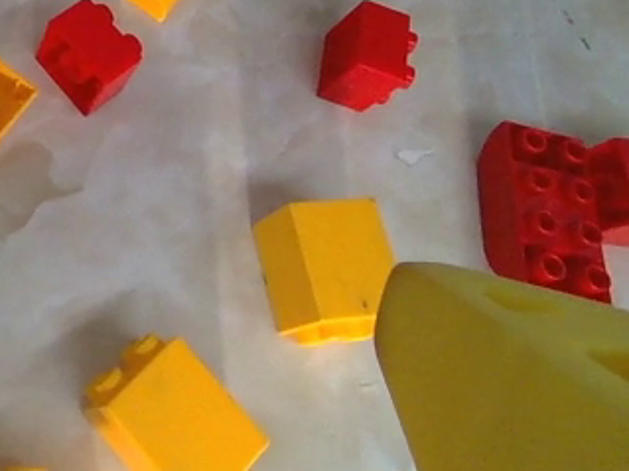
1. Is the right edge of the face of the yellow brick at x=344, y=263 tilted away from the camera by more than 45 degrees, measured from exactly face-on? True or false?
False.
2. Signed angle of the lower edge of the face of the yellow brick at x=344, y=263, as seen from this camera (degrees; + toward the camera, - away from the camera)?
14
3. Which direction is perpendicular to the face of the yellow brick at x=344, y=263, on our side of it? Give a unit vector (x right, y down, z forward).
x=0.41, y=-0.25, z=-0.88
